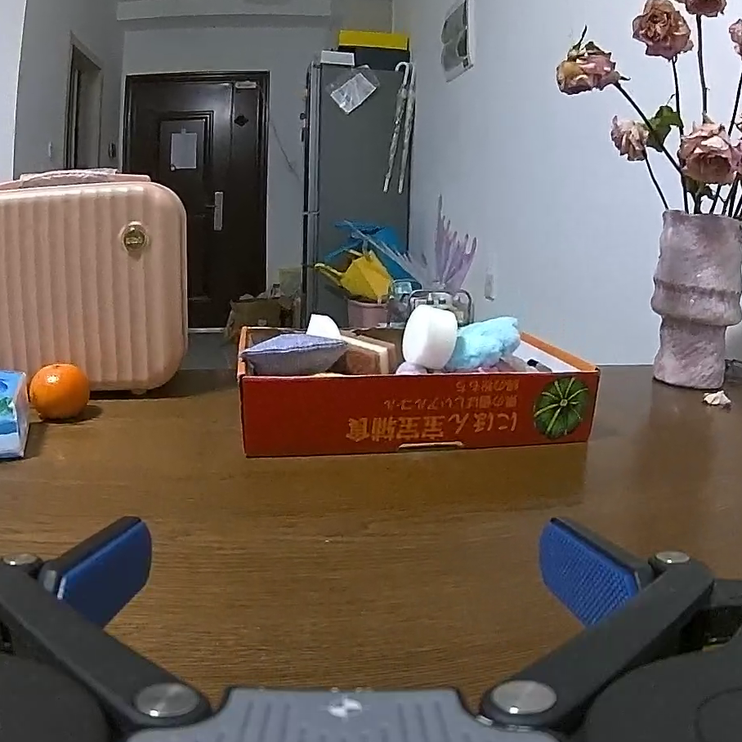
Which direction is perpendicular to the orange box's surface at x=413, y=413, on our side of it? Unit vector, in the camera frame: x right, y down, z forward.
[0.19, 0.30, -0.94]
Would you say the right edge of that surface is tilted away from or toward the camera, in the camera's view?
Away
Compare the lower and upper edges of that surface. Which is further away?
Lower
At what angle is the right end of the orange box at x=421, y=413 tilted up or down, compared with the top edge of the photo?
5° up
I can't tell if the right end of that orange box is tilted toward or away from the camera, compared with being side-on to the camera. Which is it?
Away
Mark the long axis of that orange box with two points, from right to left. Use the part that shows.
x=600, y=397 and x=241, y=427
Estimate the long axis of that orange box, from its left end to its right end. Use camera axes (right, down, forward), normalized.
[0.98, -0.06, 0.21]
